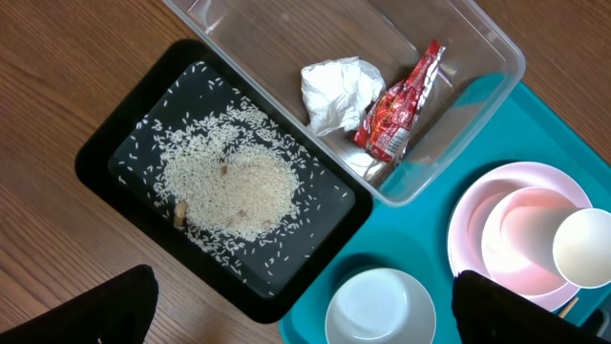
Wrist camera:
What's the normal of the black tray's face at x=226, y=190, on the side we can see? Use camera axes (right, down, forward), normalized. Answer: [0.06, 0.04, -1.00]
